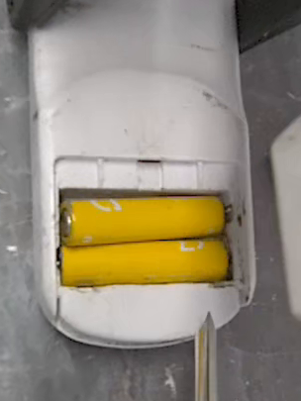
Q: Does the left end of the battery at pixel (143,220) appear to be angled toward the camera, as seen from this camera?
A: Yes.
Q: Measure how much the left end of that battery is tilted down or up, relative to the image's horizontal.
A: Down by 3°.
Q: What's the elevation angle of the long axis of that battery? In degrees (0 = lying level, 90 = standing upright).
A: 15°.
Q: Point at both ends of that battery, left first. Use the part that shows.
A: (61,224) and (224,216)
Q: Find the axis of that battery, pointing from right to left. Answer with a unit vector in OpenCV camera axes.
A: [-0.96, 0.04, -0.28]
